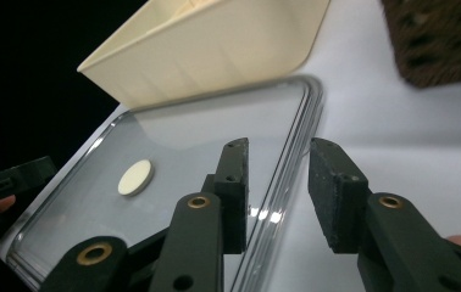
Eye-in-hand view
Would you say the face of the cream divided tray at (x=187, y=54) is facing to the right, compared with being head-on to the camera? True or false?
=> False.
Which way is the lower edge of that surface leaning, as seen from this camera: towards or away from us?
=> Away.
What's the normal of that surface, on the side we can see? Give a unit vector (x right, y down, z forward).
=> [-0.37, 0.82, -0.43]
